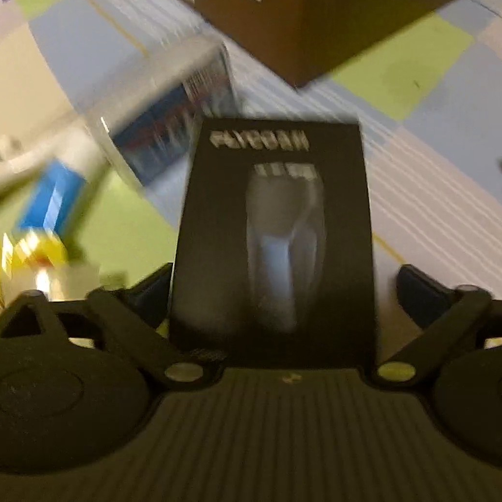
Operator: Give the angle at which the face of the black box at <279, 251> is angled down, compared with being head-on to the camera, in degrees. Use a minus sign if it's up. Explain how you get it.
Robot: Normal (right, down, forward): x=-0.10, y=-0.32, z=-0.94
Result: -19
